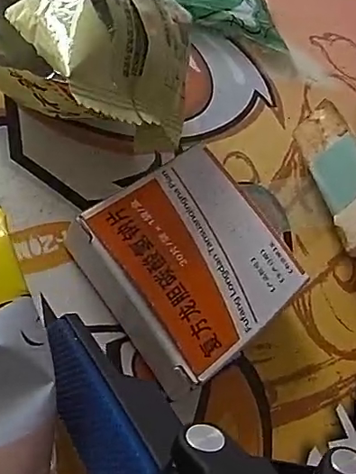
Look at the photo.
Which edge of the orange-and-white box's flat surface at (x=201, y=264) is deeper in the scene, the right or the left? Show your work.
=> Normal (right, down, forward): (0.45, -0.48, -0.76)
Result: The right edge
